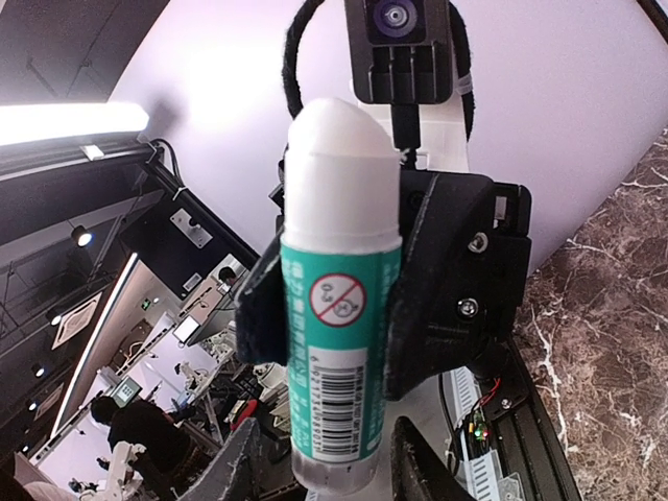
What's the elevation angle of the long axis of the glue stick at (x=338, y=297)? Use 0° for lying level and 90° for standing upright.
41°
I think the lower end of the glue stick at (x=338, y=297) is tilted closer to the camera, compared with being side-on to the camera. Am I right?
no
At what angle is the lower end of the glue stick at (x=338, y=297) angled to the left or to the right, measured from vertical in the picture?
left by 2°
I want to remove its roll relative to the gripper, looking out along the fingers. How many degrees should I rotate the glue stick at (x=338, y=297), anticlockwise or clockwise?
turn it anticlockwise by 2°
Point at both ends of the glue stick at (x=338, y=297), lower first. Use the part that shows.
(x=328, y=495) and (x=344, y=99)
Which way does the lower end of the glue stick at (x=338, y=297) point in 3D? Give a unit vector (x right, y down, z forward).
(-0.03, 0.97, 0.24)
